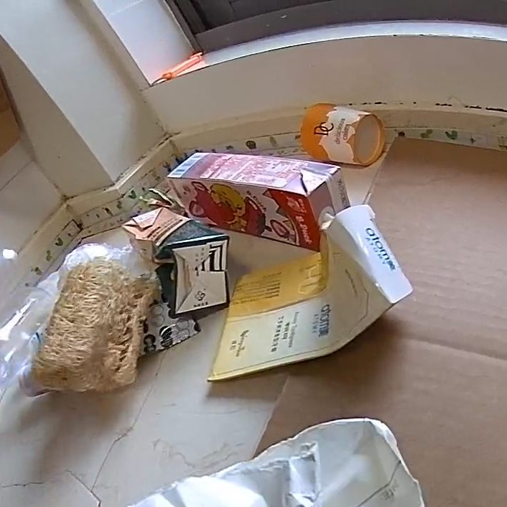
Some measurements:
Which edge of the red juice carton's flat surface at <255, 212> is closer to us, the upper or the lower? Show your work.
Normal (right, down, forward): x=-0.63, y=0.64, z=-0.45
Result: upper
